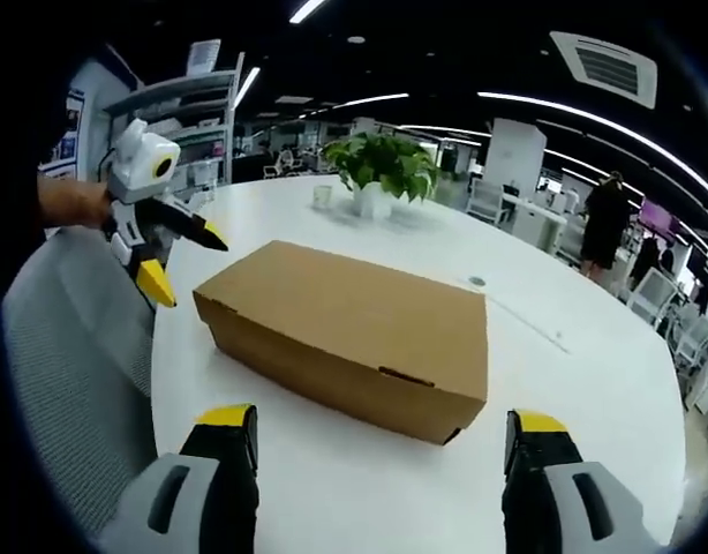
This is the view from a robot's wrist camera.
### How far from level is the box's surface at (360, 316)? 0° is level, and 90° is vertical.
0 degrees

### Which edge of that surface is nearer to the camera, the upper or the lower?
lower

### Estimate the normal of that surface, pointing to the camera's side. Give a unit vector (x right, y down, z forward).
[0.06, -0.87, -0.49]

